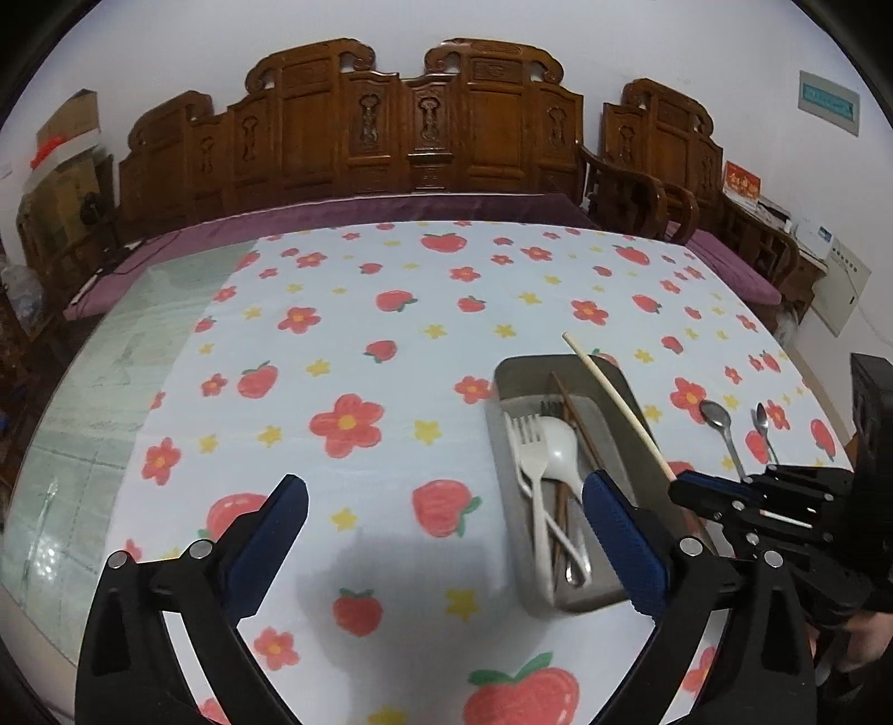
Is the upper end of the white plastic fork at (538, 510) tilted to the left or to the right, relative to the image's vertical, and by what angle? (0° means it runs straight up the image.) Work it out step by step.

Ends: upper (528, 415); lower (544, 604)
Result: 5° left

